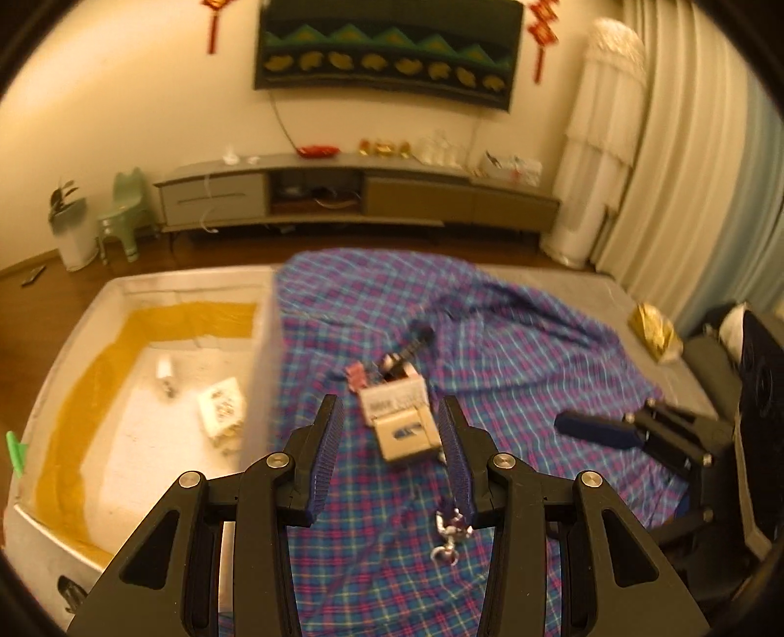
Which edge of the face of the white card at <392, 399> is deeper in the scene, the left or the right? the right edge
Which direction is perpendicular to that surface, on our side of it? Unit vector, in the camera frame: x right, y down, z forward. [0.17, 0.00, -0.98]
